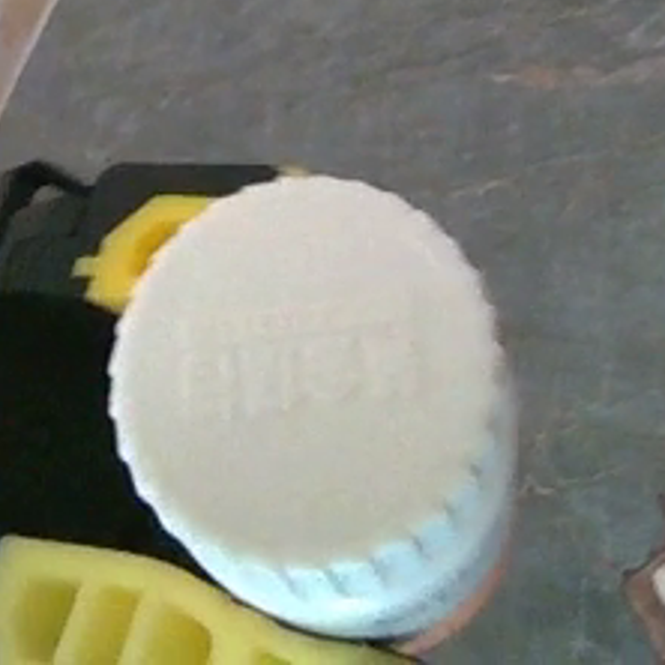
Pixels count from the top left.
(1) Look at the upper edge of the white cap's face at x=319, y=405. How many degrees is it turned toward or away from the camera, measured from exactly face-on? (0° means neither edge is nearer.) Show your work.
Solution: Normal (right, down, forward): x=-0.10, y=-0.27, z=-0.96
Result: 13° away from the camera
